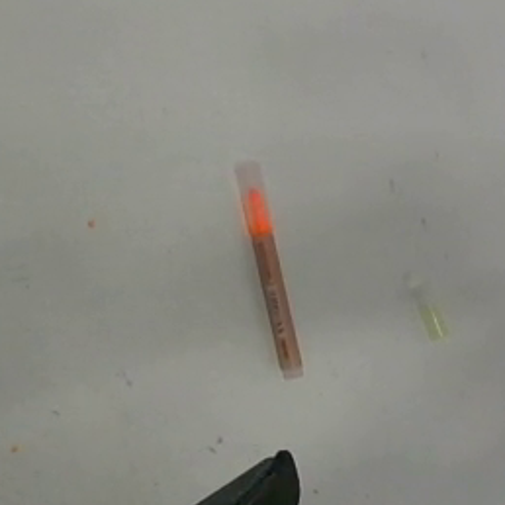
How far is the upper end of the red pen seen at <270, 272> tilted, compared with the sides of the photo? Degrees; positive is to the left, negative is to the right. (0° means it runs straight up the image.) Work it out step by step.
Ends: upper <244, 163>; lower <295, 377>
Result: 13
